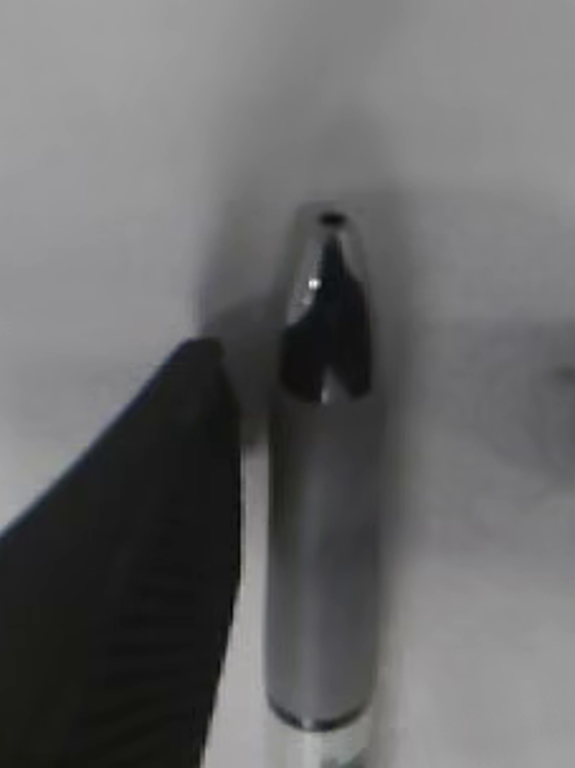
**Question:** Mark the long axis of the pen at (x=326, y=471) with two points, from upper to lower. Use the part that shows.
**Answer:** (x=333, y=211) and (x=318, y=767)

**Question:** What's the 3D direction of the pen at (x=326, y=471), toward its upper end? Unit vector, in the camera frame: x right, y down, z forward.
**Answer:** x=0.00, y=-0.86, z=-0.51

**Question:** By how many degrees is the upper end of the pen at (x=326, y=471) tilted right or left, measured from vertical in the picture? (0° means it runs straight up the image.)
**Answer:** 2° right

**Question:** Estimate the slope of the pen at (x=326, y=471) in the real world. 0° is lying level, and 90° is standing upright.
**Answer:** 6°

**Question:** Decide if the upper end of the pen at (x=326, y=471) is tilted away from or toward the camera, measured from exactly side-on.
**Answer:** Toward

